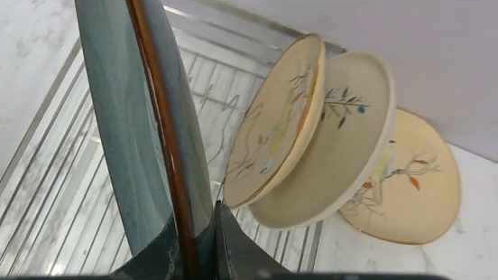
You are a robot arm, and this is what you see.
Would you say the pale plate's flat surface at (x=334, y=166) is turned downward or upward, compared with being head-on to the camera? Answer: Upward
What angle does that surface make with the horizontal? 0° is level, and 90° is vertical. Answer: 64°
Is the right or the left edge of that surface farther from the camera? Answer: The left edge
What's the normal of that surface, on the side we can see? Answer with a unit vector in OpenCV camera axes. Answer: (-0.72, -0.50, -0.48)
